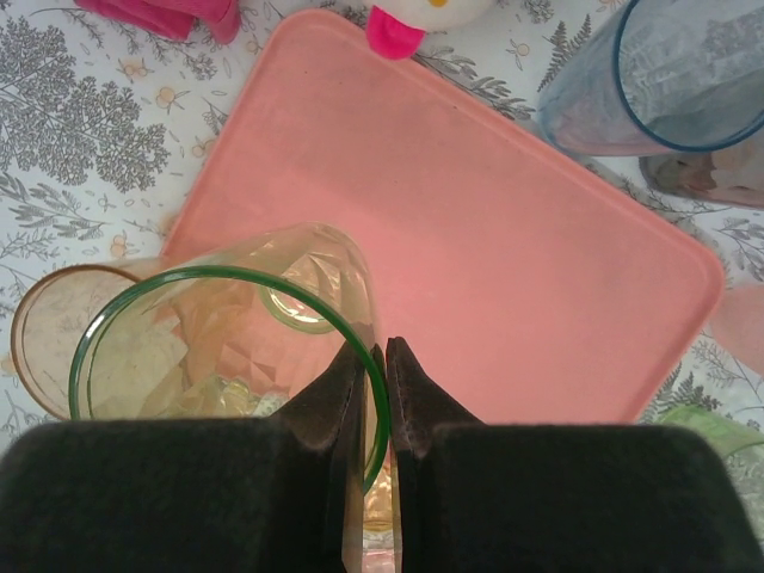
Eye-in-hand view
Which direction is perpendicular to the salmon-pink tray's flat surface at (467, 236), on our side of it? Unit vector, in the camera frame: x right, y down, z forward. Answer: (0.00, 0.17, -0.98)
